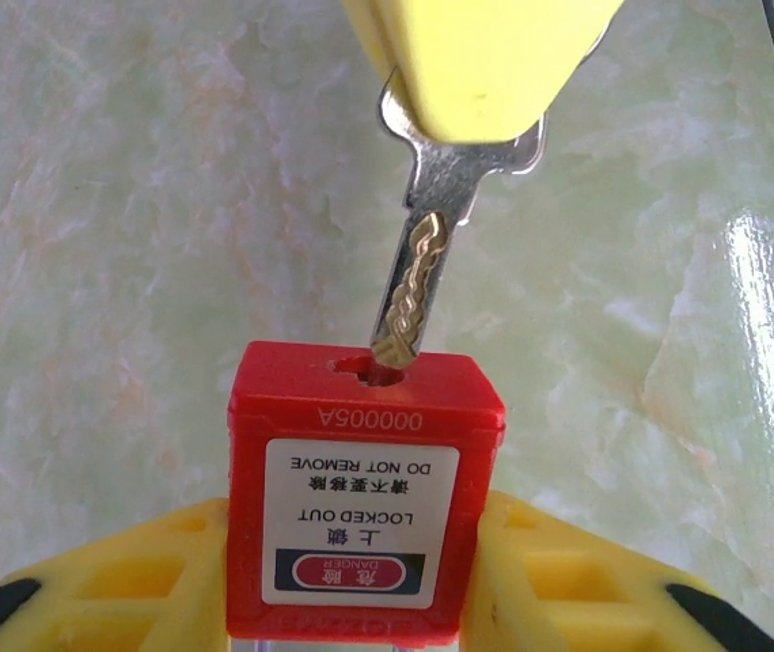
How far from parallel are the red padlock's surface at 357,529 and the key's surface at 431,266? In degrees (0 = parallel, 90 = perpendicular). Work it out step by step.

Normal (right, down, forward): [0.11, 0.37, -0.92]
Other normal: [0.12, 0.13, -0.98]
Result: 14°

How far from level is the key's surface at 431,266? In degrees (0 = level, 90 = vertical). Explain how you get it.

Normal (right, down, forward): [0.12, 0.13, -0.98]
Up: [-0.29, -0.27, -0.92]
Result: 34°

